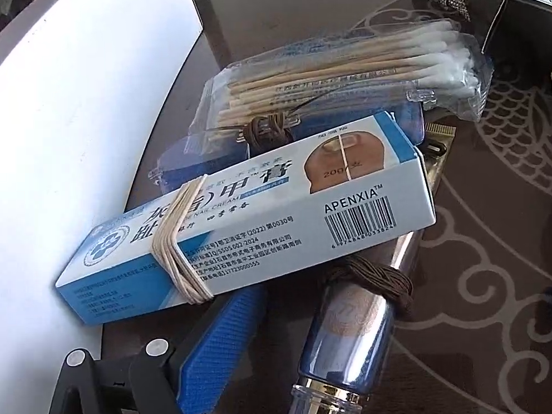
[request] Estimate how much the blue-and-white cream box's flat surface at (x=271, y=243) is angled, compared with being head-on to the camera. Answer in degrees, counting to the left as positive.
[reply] 9
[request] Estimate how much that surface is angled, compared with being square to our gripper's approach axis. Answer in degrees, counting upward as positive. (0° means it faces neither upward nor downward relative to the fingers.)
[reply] -4
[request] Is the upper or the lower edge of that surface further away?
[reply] lower
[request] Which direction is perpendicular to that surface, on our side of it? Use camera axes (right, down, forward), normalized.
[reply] (-0.14, 0.41, -0.90)
